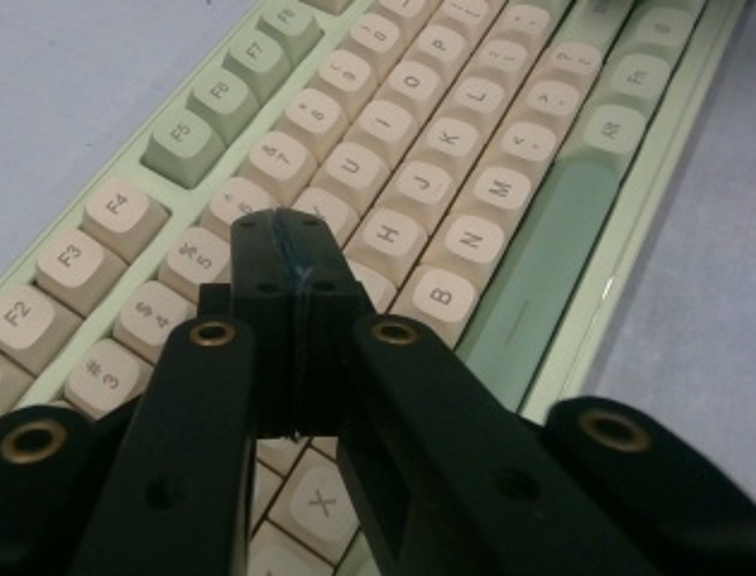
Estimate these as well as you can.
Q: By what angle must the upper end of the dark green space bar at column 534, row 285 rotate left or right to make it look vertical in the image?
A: Turn it left by 26 deg.
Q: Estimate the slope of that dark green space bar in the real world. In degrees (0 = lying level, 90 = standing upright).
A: 1 deg.
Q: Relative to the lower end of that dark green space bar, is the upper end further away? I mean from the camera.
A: Yep.
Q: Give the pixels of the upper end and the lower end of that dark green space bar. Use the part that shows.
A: column 592, row 163 and column 481, row 396
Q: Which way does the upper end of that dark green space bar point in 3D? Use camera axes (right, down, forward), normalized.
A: [0.46, -0.76, 0.46]
